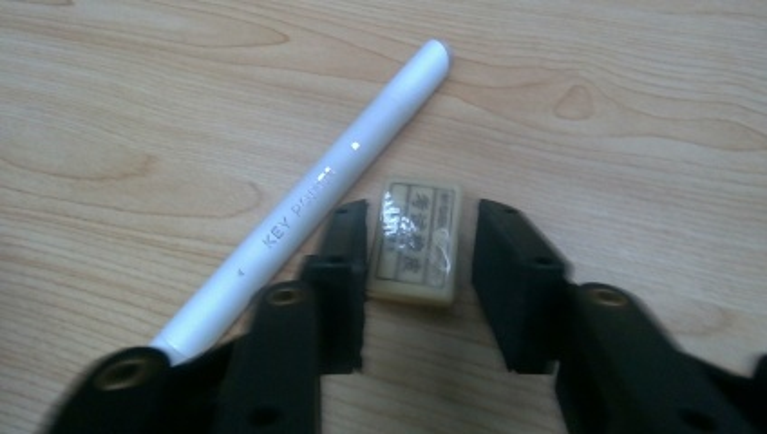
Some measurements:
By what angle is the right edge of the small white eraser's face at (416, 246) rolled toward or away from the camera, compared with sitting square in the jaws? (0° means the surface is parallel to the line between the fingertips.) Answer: 4 deg toward the camera
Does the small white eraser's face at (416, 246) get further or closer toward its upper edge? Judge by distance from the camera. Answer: further
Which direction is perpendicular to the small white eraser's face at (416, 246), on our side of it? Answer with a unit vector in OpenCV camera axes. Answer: x=-0.05, y=-0.35, z=-0.94
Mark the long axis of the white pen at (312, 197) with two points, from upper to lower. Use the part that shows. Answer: (448, 48) and (166, 358)
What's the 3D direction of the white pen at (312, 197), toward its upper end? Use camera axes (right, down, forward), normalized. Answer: x=0.62, y=-0.74, z=0.26
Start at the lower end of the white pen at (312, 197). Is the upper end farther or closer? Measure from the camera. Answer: farther
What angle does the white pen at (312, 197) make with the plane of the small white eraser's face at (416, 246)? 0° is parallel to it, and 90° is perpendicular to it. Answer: 1 deg
